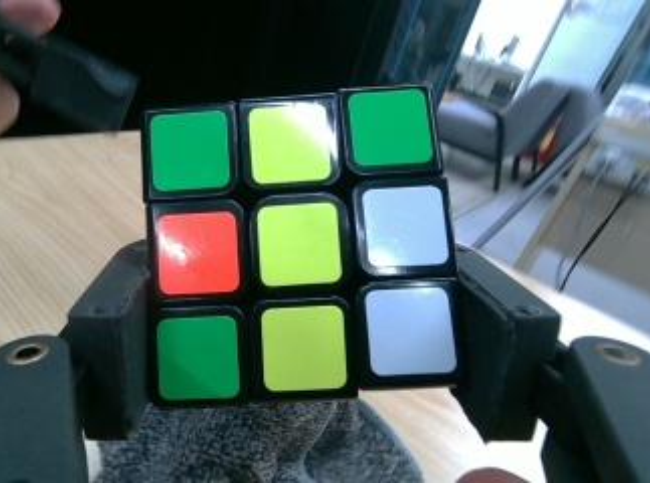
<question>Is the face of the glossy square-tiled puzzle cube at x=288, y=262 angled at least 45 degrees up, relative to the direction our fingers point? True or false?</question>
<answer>false</answer>
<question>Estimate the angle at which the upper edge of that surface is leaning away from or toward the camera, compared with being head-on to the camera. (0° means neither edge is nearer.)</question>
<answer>4 degrees away</answer>
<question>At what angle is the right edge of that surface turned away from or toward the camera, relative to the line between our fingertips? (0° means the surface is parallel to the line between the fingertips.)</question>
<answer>3 degrees toward</answer>
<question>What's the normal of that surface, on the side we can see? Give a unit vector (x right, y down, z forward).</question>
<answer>(0.11, -0.12, -0.99)</answer>
